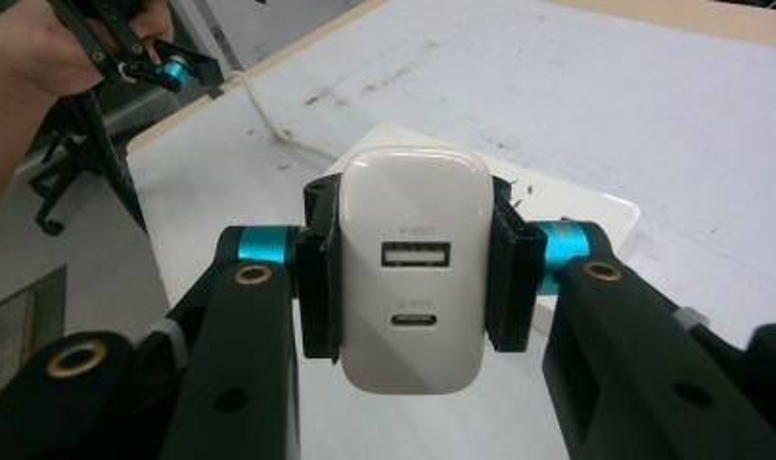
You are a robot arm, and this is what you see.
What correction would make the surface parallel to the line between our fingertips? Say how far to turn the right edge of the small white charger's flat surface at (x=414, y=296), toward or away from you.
Turn it away from me by 3°.
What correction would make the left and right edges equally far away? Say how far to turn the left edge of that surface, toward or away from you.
Turn it away from me by 3°.
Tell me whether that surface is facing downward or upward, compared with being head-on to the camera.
Downward.
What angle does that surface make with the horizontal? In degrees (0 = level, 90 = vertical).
53°.
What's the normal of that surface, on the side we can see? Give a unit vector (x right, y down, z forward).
x=-0.01, y=0.18, z=-0.98
